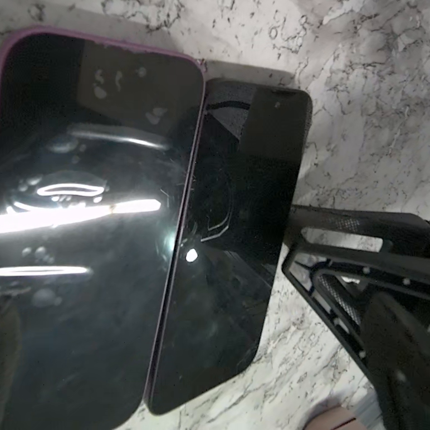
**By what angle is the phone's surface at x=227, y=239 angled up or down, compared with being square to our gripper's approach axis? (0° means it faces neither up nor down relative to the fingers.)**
9 degrees up

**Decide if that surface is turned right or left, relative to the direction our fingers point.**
Right

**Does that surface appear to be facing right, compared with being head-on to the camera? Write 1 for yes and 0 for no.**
1

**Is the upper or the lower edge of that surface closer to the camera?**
Upper

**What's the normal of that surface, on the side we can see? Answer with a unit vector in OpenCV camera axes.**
[0.64, 0.43, -0.64]

